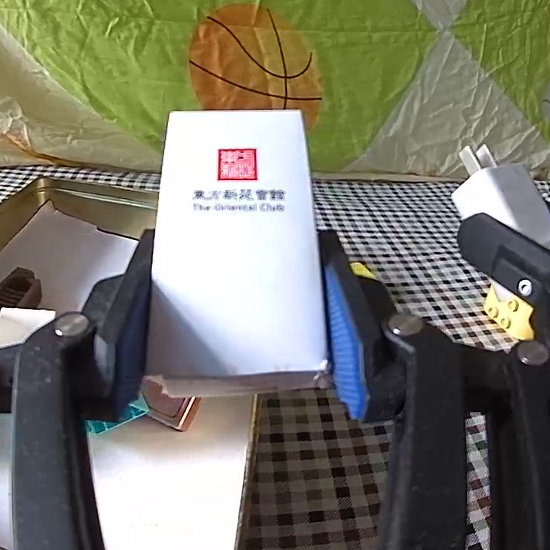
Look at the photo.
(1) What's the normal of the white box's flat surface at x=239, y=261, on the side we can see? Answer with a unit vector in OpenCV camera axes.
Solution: [0.07, -0.34, -0.94]
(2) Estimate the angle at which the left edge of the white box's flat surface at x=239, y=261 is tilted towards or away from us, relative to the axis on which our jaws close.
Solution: 1° away
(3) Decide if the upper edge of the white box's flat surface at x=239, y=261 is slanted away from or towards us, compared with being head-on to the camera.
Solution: Away
